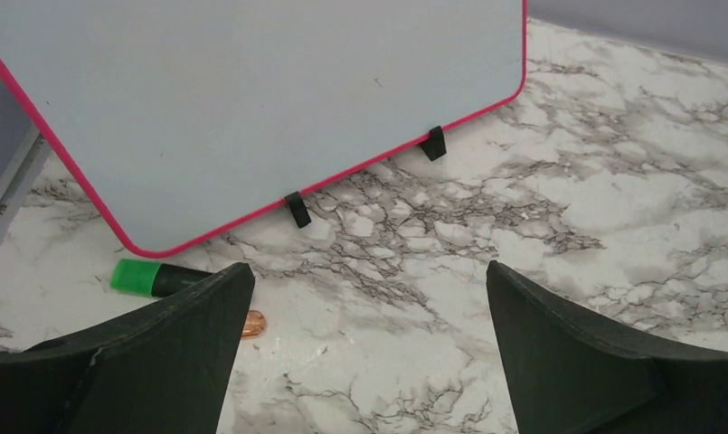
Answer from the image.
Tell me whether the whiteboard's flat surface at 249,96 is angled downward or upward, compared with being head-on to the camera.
downward
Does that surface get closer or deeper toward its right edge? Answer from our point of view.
deeper
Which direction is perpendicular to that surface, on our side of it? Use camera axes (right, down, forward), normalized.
[0.47, 0.39, -0.79]
